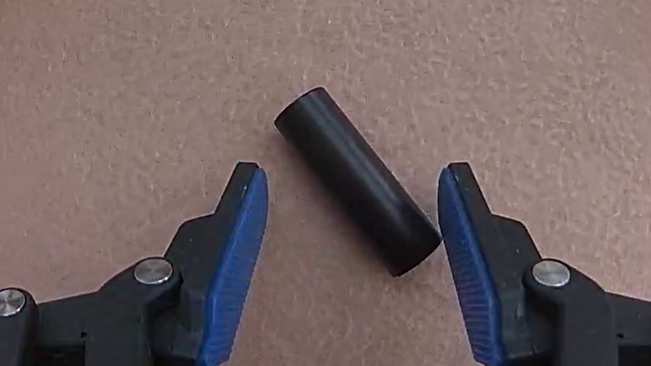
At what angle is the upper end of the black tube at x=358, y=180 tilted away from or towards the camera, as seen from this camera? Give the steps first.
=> Ends: upper x=296, y=99; lower x=422, y=260
Axis, lower to upper (right, down, forward): [-0.60, -0.80, 0.04]
Result: 0°
